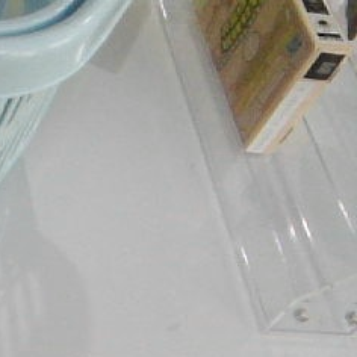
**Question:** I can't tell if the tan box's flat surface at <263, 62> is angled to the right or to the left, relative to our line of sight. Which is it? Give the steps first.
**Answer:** Normal (right, down, forward): [-0.89, -0.10, -0.45]
Result: left

